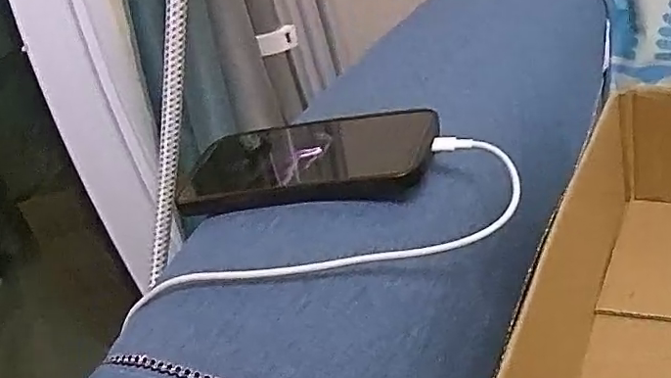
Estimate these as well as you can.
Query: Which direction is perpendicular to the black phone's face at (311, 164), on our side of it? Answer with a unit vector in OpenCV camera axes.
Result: (-0.27, -0.80, -0.53)
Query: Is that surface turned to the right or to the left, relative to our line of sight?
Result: Left.
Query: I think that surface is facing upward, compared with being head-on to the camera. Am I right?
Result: Yes.
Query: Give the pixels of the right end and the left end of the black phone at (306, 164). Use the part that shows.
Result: (441, 147) and (174, 187)
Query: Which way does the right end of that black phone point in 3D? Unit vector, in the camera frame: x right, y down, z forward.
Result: (0.94, -0.09, -0.33)
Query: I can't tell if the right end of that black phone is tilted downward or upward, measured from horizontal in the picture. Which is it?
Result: Up.
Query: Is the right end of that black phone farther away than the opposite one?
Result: No.
